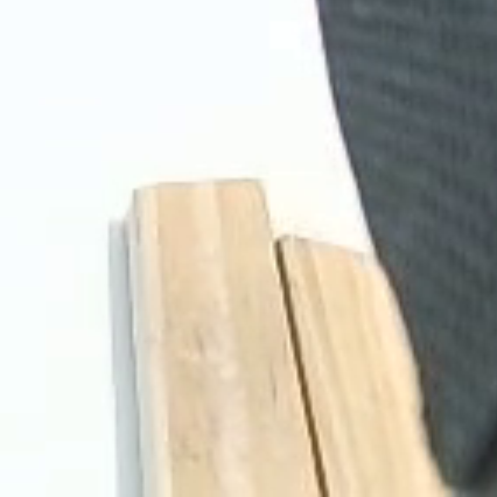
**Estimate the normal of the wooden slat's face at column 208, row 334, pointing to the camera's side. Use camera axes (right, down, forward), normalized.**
[0.20, -0.54, -0.82]

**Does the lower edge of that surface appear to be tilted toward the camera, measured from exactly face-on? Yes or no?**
yes

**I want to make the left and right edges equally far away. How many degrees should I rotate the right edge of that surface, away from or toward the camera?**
turn it toward the camera by 12 degrees

